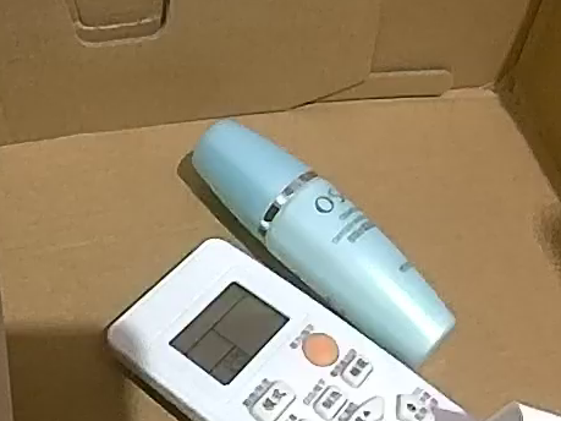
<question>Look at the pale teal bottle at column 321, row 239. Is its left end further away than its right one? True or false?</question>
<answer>true</answer>
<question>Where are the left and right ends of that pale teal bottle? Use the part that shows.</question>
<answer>column 200, row 138 and column 435, row 348</answer>
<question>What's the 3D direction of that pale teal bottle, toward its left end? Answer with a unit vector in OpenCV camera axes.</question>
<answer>[-0.73, -0.61, 0.29]</answer>
